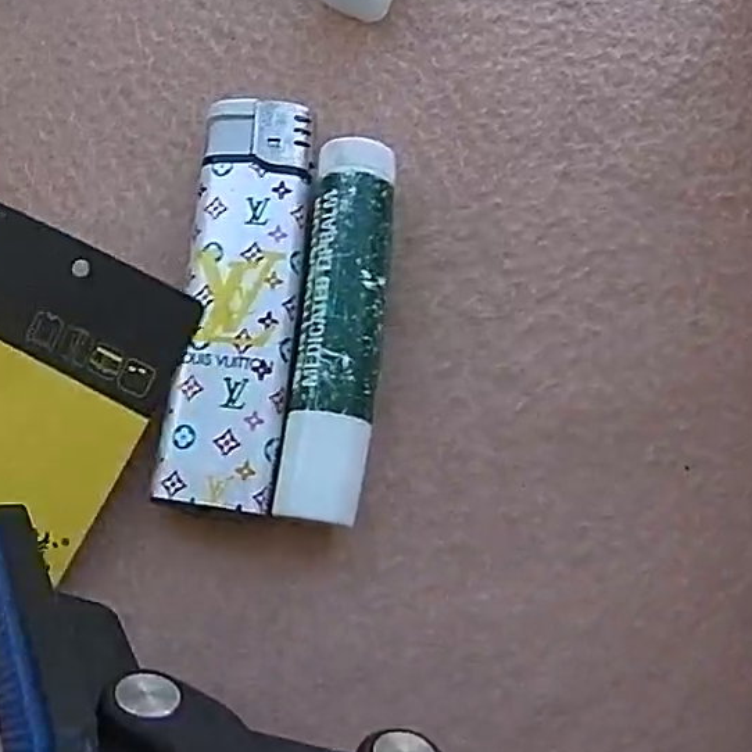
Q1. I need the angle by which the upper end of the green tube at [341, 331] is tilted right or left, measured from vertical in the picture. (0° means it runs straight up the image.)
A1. right by 6 degrees

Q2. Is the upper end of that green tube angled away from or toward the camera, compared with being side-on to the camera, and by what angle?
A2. away by 15 degrees

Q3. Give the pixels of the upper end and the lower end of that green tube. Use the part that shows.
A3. [354, 138] and [312, 524]

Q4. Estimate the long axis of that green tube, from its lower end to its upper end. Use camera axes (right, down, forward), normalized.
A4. (0.11, -0.97, 0.20)

